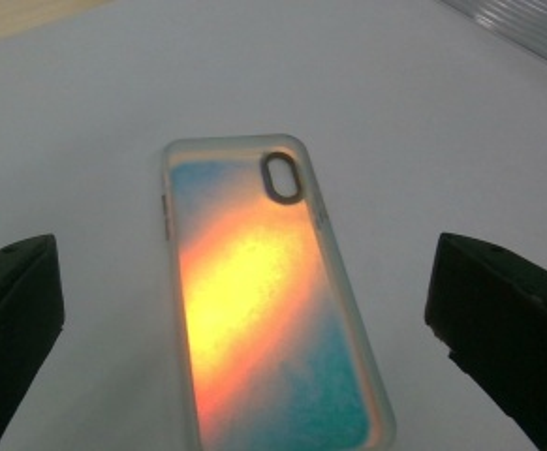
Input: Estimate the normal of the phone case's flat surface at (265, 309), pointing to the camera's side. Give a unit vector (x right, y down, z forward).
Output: x=0.24, y=-0.51, z=-0.83
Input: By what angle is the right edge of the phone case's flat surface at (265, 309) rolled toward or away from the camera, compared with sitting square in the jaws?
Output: 5° away from the camera.
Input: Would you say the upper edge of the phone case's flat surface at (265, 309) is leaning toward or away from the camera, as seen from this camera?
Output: Away from the camera.
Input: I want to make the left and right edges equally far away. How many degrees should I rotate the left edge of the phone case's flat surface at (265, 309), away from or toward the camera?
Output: Turn it 14° away from the camera.
